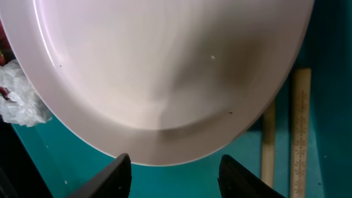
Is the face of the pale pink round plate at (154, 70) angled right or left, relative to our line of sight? Left
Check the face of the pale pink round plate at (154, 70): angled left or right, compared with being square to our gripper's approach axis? Left
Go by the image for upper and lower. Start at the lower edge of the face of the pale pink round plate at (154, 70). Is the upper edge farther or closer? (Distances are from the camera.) Closer
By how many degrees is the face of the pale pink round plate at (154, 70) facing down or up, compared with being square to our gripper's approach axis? 3° up
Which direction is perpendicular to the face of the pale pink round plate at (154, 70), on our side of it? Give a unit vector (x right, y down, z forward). [-0.36, 0.34, -0.87]
